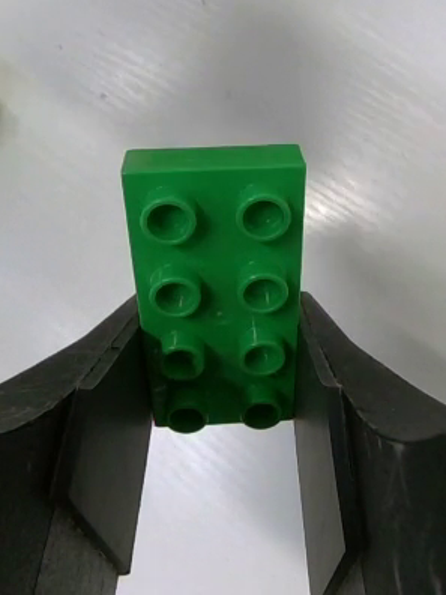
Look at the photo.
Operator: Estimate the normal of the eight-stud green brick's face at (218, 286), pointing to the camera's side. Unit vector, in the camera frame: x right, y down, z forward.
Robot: (0.00, 0.56, -0.83)
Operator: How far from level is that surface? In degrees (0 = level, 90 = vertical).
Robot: 33°.
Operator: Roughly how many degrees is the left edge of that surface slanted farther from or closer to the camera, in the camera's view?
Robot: 1° farther.
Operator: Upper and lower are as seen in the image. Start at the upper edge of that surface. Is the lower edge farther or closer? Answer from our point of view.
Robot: Farther.
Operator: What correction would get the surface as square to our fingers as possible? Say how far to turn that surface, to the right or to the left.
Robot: Turn it 3° left.
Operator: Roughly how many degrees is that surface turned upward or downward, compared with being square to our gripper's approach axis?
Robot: 23° up.
